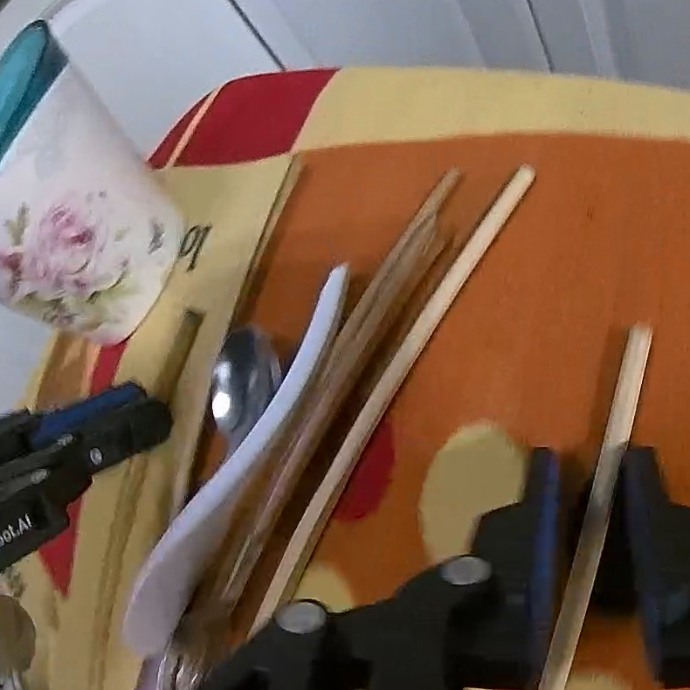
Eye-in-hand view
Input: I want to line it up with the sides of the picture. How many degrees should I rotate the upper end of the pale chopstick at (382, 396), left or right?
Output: Turn it left by 30°.
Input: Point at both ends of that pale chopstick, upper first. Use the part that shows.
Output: (529, 167) and (258, 634)
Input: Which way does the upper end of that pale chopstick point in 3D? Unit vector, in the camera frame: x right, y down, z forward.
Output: x=0.53, y=-0.85, z=0.01
